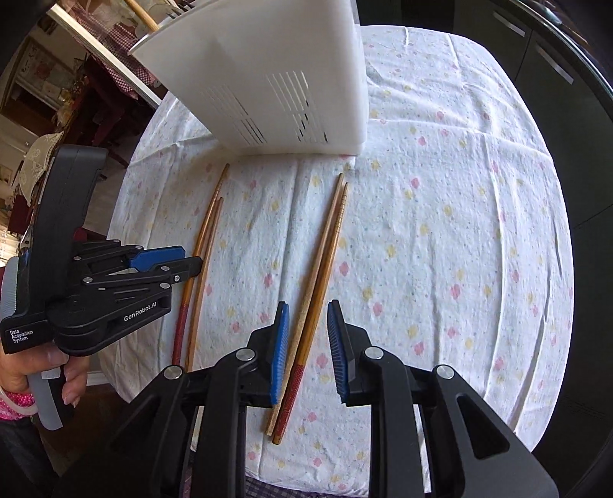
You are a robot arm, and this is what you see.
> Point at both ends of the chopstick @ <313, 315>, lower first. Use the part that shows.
<274, 443> and <347, 183>
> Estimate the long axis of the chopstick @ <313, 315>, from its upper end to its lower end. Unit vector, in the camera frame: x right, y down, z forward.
[-0.26, 0.95, -0.19]
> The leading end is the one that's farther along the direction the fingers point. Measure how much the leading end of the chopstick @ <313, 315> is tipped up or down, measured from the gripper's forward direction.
Up by 65 deg
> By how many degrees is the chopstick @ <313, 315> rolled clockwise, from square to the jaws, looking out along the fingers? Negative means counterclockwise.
17
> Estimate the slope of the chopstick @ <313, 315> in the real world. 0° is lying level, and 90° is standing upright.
2 deg
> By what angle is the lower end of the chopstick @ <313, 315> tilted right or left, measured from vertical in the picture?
Left by 16 deg
